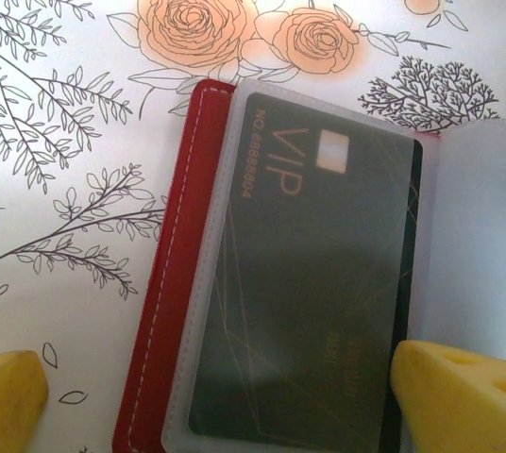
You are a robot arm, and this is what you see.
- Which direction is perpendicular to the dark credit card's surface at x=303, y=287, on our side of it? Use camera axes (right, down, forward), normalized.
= x=0.21, y=-0.21, z=-0.96
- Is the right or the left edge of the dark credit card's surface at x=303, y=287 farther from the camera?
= right
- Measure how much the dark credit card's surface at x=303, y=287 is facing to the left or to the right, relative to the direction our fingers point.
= right by 7 deg
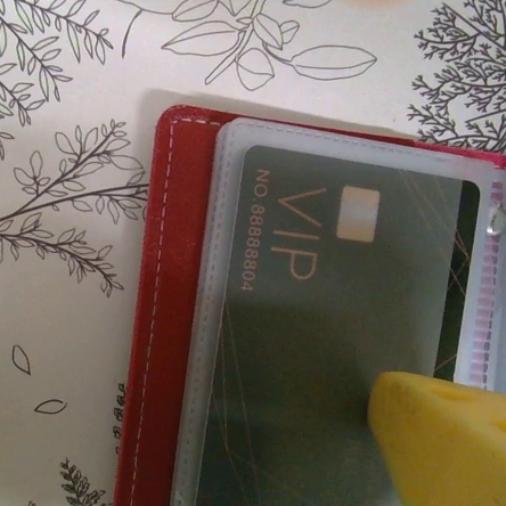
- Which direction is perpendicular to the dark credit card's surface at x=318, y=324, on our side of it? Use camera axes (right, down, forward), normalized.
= x=0.32, y=0.07, z=-0.95
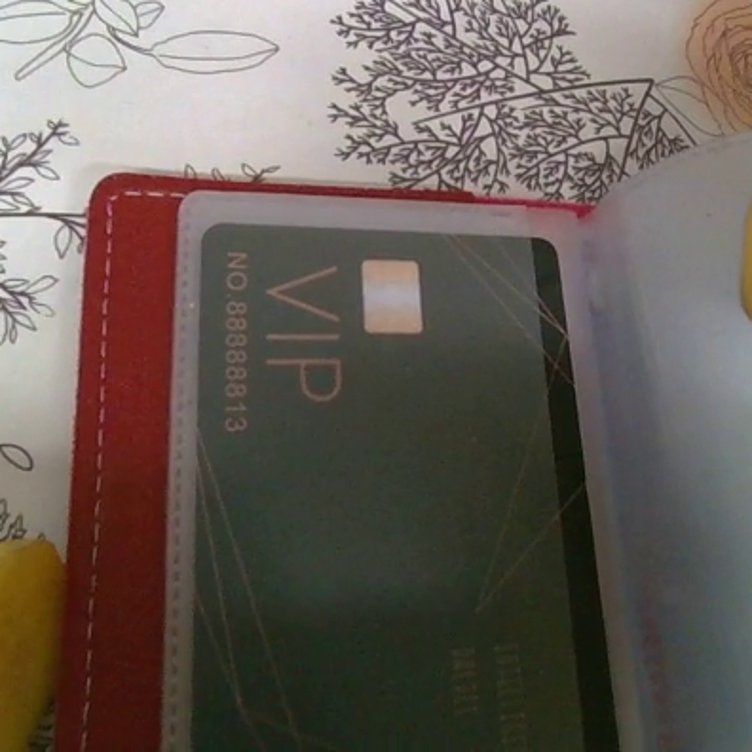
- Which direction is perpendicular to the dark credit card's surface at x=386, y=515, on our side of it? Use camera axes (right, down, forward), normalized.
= x=0.16, y=-0.17, z=-0.97
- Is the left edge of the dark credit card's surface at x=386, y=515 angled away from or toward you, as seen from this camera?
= toward
